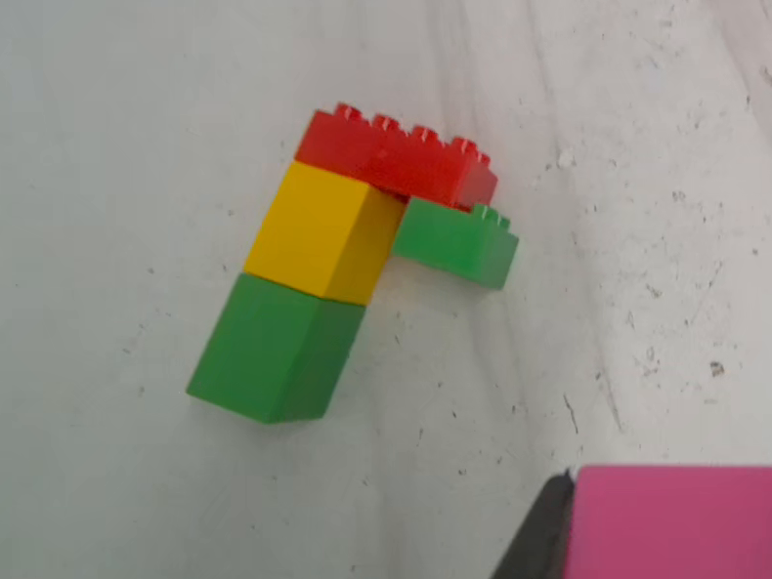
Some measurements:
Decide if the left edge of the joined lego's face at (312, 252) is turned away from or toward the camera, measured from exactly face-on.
Away from the camera.

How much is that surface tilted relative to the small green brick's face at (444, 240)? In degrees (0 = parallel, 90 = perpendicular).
10°.

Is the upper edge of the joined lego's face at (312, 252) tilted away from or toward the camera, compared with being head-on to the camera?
Away from the camera.

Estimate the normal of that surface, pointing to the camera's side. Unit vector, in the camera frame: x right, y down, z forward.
x=-0.40, y=-0.11, z=-0.91

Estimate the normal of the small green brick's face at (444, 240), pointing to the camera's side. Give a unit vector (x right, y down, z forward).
x=-0.41, y=0.07, z=-0.91

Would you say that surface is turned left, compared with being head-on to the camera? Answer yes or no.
Yes.

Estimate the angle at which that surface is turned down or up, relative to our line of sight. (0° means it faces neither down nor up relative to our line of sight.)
1° down.

